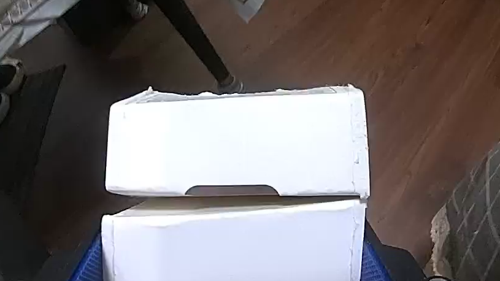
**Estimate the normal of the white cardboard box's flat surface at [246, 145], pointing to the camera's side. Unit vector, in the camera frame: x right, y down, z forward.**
(-0.09, -0.14, -0.99)

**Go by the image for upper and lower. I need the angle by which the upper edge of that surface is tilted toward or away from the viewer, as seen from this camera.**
8 degrees away

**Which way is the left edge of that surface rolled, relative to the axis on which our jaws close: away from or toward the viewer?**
away

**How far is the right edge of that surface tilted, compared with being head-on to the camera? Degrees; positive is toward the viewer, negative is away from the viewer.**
6

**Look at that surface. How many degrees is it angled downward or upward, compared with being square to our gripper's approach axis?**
27 degrees up

